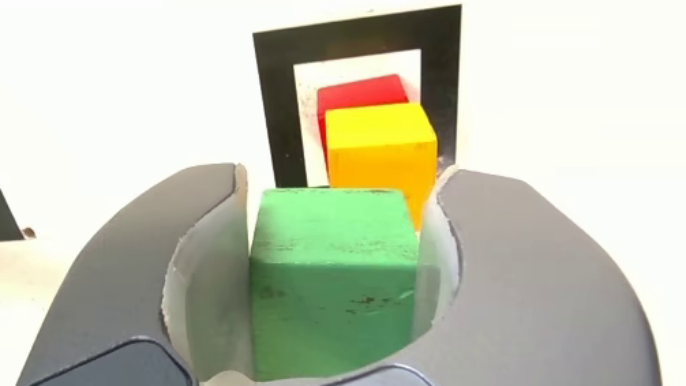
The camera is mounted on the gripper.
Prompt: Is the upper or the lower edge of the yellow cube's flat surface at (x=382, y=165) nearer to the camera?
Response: Upper.

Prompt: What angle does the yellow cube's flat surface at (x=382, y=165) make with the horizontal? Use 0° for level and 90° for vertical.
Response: 1 degree.

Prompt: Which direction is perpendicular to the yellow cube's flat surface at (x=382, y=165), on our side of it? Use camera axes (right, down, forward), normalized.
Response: x=0.04, y=0.50, z=-0.87

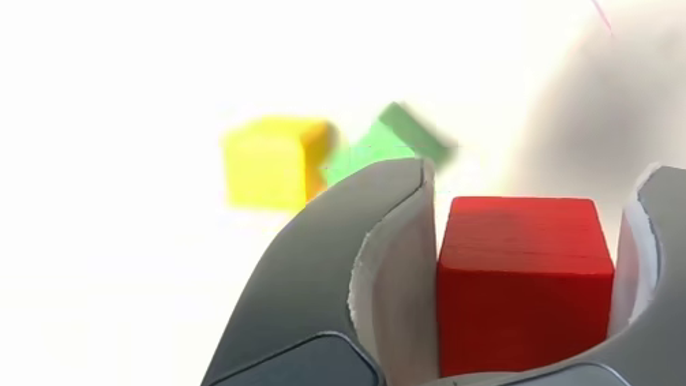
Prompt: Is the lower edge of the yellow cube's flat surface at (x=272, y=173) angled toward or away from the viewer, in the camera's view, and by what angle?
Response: 22 degrees away.

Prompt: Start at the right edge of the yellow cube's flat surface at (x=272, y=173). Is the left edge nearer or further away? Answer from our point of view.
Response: Further away.

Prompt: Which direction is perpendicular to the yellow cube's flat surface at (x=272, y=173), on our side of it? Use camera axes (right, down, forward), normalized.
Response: x=-0.29, y=0.37, z=-0.88

